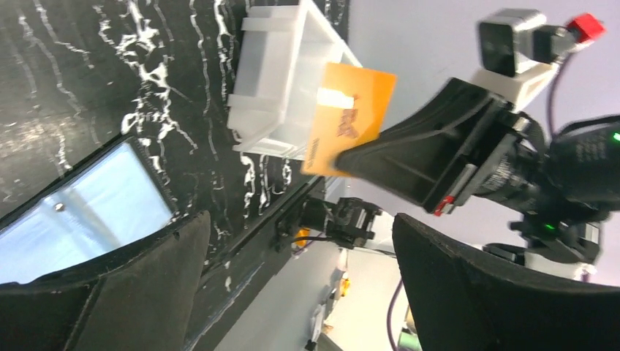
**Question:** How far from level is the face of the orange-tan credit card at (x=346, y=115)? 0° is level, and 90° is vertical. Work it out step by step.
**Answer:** Normal (right, down, forward): x=0.21, y=0.43, z=-0.88
Up: x=0.89, y=0.21, z=-0.40
Result: 51°

